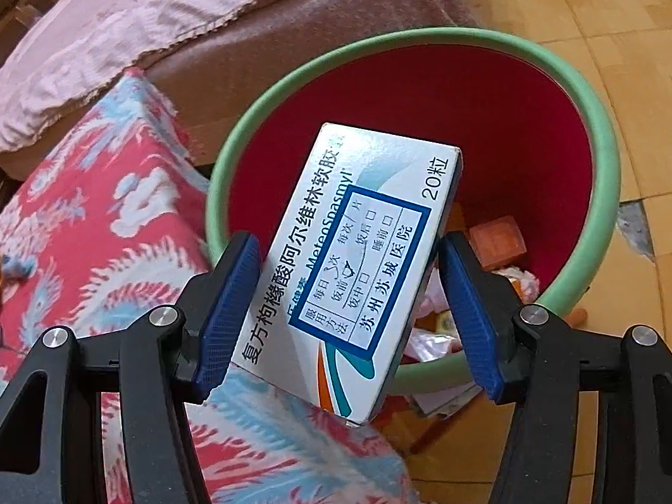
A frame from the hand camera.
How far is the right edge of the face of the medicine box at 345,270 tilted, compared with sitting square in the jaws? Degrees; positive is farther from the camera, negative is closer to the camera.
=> -17
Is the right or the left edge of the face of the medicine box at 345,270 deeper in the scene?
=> The left edge.
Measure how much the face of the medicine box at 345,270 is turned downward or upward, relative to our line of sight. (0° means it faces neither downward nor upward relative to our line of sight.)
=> Upward by 9°.
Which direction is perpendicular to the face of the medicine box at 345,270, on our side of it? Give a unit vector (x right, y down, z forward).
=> (-0.32, -0.20, -0.93)
